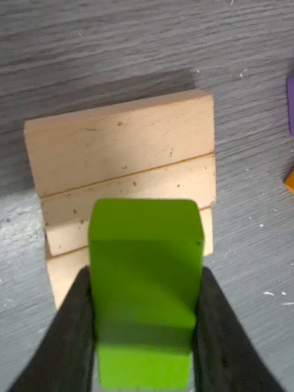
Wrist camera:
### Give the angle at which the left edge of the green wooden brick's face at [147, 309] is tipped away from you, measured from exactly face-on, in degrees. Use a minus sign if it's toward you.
1

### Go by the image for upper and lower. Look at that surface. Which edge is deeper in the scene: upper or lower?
the lower edge

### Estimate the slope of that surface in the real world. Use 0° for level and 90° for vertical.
21 degrees

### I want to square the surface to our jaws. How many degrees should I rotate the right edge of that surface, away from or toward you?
turn it 2 degrees away from me

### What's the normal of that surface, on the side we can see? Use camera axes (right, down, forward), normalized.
[-0.01, 0.56, -0.83]

